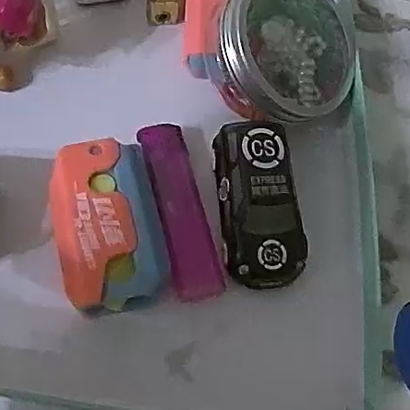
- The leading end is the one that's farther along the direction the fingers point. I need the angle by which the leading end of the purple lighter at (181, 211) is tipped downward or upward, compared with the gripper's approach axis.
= 43° up
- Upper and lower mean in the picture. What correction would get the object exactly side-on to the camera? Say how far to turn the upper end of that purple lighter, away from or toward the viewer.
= Turn it 23° toward the viewer
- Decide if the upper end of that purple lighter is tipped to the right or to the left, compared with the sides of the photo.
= Left
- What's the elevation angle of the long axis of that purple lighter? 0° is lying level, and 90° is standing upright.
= 2°
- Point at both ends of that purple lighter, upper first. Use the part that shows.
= (159, 123) and (203, 299)
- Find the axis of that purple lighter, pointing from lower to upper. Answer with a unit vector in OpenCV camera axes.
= x=-0.24, y=-0.89, z=0.38
